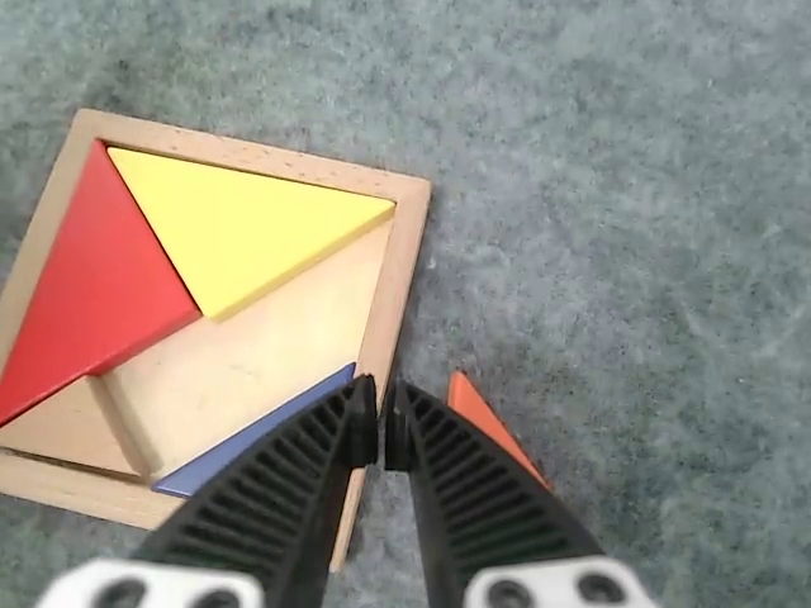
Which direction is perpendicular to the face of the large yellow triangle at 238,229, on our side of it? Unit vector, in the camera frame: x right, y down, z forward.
(0.03, -0.22, -0.98)
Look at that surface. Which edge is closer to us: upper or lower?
lower
